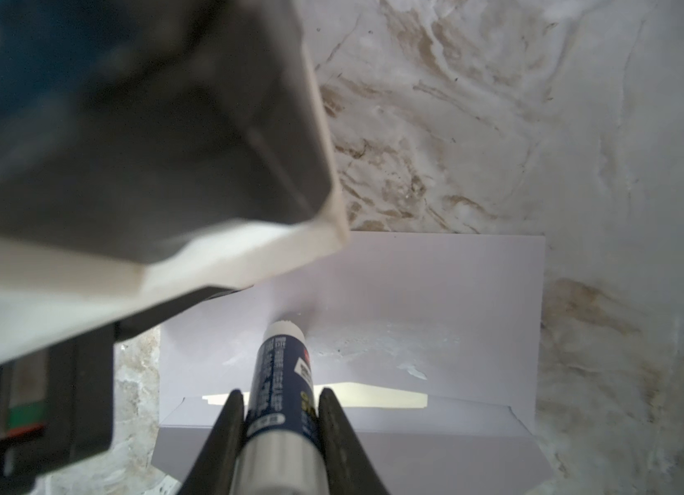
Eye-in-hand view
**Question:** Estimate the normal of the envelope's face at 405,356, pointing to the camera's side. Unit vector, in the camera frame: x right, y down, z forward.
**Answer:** (0.21, 0.04, -0.98)

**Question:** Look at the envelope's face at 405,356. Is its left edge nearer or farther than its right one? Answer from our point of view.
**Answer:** Nearer.

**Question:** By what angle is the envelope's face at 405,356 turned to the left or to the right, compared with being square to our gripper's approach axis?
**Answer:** 1° to the left.

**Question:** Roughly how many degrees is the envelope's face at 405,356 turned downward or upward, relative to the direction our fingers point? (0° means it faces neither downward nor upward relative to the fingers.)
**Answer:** 25° upward.

